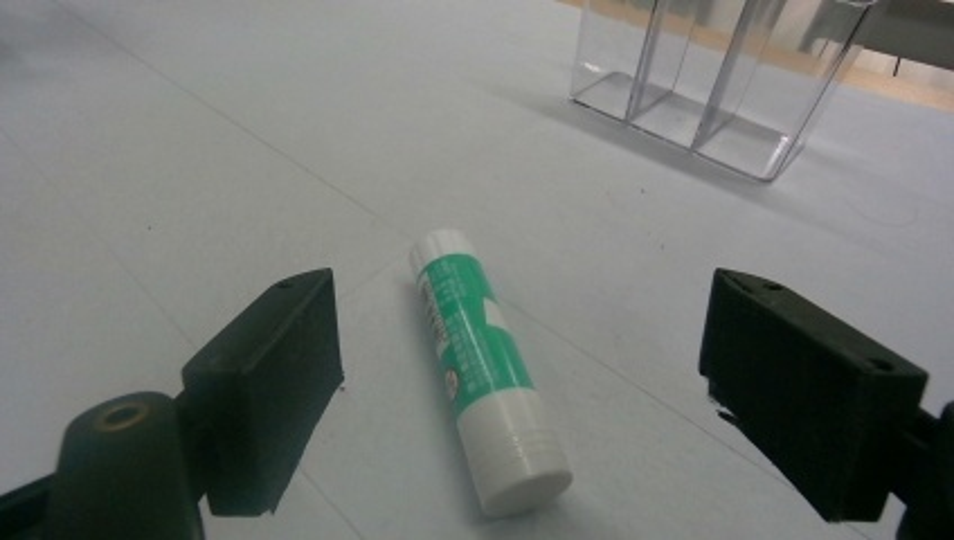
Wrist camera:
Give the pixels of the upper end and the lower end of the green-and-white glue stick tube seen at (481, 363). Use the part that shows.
(433, 232) and (534, 506)
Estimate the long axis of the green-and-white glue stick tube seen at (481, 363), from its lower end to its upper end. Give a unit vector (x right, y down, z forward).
[-0.30, -0.71, 0.63]
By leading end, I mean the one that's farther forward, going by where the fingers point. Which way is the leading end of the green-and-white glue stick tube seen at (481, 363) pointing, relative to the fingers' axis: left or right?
Left
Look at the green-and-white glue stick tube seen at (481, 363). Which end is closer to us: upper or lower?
The lower end
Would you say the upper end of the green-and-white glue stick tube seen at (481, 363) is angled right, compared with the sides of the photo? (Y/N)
N
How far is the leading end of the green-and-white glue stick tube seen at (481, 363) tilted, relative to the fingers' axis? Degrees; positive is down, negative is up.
-30
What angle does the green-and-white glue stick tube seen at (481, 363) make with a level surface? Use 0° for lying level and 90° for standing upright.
2°
